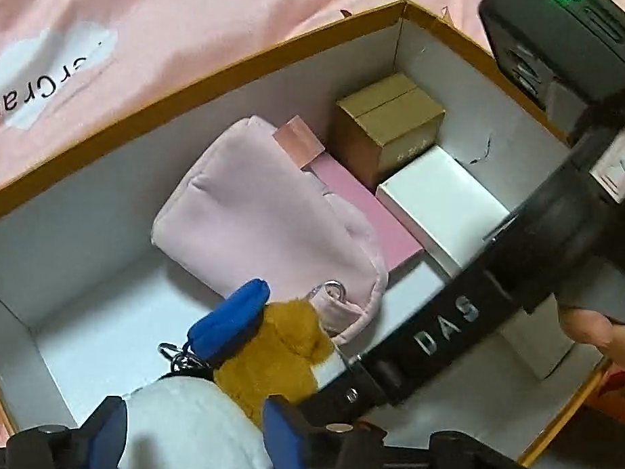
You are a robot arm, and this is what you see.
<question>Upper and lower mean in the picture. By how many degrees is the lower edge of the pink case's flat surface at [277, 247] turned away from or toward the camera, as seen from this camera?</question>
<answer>toward by 4 degrees</answer>
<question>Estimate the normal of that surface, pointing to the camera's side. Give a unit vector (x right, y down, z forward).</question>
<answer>x=0.02, y=-0.09, z=-1.00</answer>
